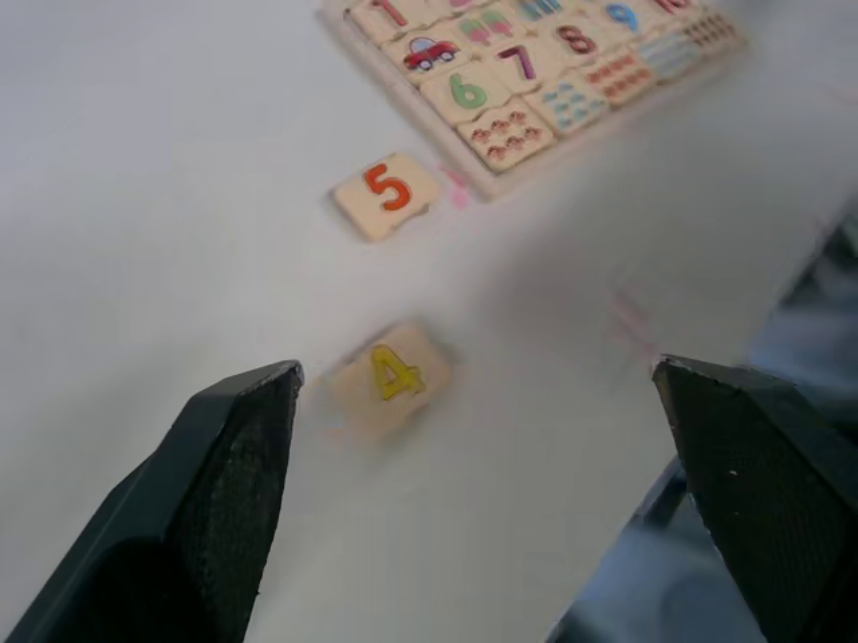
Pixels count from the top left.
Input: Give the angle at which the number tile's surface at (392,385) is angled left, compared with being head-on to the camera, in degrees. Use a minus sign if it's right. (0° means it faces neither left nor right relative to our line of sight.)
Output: -6
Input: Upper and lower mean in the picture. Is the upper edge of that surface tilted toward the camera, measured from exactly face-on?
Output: no
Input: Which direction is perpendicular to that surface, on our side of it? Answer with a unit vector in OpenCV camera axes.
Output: x=0.16, y=-0.39, z=-0.90
